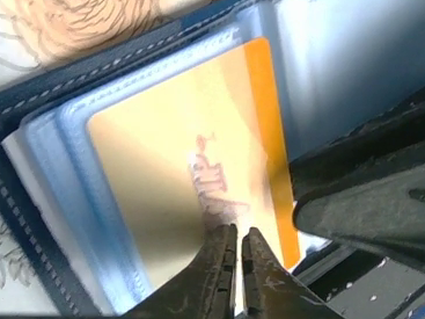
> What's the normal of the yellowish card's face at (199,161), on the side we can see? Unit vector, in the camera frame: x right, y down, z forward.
x=0.53, y=0.35, z=-0.78
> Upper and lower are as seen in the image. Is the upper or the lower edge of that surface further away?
The lower edge.
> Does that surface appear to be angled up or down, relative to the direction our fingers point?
Up.
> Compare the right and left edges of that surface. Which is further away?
The right edge.
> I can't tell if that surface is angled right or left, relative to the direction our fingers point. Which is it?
Right.
